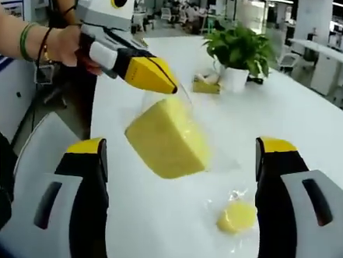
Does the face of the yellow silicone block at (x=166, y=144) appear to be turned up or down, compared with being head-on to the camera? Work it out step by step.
Normal (right, down, forward): (-0.40, 0.39, -0.83)
Result: Down.

